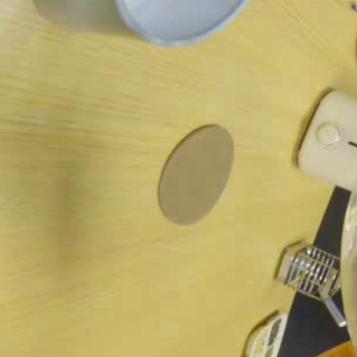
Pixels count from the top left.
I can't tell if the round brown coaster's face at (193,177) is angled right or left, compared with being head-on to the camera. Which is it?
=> right
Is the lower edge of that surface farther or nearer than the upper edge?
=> farther
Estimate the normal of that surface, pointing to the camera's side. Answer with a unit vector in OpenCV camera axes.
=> x=0.70, y=0.39, z=-0.60
